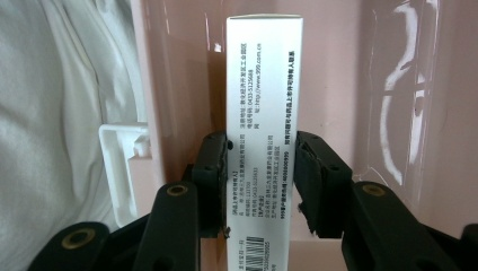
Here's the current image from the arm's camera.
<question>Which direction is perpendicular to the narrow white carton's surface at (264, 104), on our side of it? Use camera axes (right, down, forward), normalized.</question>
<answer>x=-0.07, y=0.23, z=-0.97</answer>
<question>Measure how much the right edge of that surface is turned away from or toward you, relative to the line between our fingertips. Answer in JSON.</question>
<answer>{"direction": "toward", "degrees": 5}</answer>
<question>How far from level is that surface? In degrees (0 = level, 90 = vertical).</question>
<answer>5°.</answer>
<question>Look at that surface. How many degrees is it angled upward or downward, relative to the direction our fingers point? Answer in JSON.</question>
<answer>{"direction": "up", "degrees": 4}</answer>
